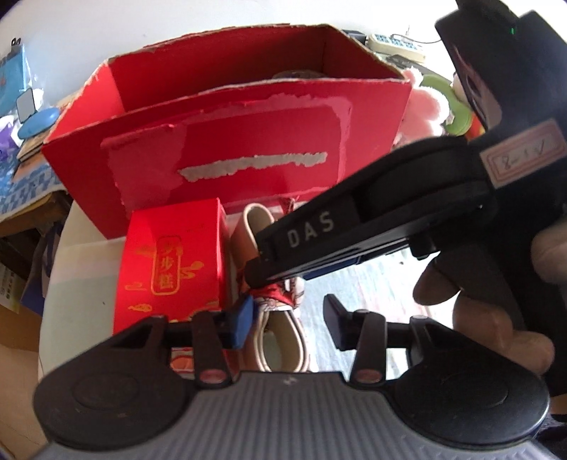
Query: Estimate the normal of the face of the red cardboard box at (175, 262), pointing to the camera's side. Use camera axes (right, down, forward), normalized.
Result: (-0.02, -0.56, -0.83)
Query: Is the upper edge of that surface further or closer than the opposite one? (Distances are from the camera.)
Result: Further.
